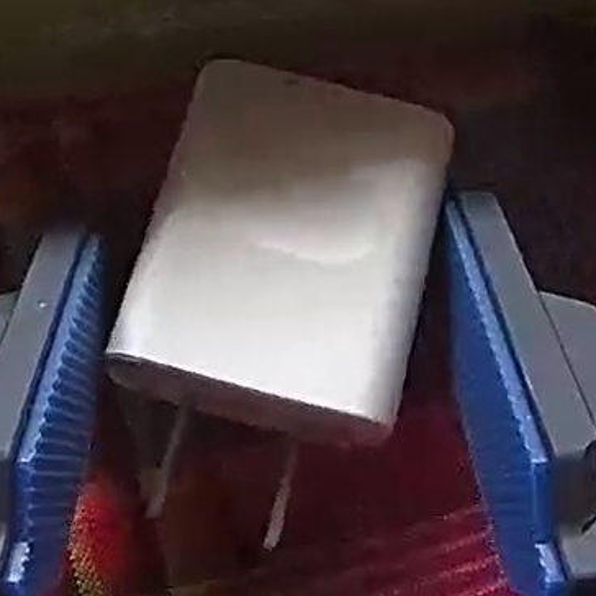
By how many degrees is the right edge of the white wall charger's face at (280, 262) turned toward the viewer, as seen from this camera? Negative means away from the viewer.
-3

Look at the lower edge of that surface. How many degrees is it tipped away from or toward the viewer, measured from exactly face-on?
Toward by 23°.

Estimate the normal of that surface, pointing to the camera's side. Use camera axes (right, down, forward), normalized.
[0.07, -0.36, -0.93]

